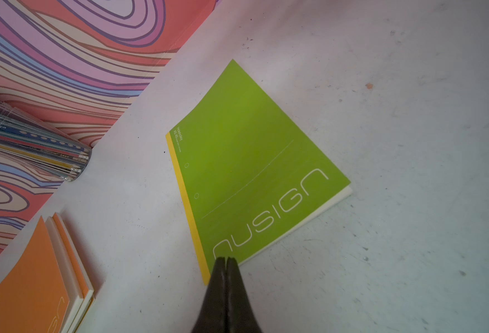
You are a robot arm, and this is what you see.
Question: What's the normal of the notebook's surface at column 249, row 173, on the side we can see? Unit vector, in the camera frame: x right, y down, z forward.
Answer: x=-0.40, y=-0.41, z=-0.82

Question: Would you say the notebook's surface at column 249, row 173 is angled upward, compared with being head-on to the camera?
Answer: yep

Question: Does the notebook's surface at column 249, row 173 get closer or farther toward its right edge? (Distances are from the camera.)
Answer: closer

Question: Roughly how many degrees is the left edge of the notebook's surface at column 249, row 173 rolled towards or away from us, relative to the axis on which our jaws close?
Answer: away by 29°

